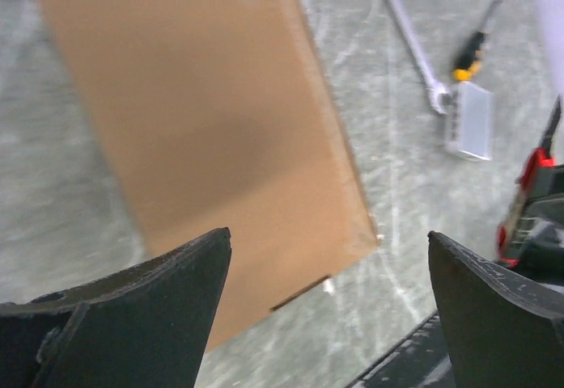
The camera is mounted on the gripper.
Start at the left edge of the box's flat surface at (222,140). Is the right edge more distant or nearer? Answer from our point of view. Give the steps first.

Normal (right, down, forward): (0.41, -0.05, -0.91)
Result: more distant

